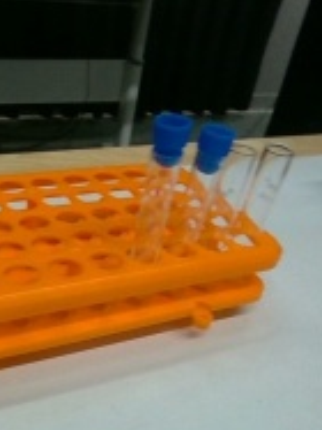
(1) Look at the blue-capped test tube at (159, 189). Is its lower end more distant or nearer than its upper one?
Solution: more distant
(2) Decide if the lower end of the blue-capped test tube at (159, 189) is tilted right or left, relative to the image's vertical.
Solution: left
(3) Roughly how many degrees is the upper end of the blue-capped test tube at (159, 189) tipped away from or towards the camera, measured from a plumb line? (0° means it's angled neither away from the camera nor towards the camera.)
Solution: towards the camera by 7°
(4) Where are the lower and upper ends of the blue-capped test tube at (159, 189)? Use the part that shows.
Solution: (144, 261) and (174, 114)
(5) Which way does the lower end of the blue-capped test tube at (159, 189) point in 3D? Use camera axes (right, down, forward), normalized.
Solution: (-0.16, 0.80, 0.58)
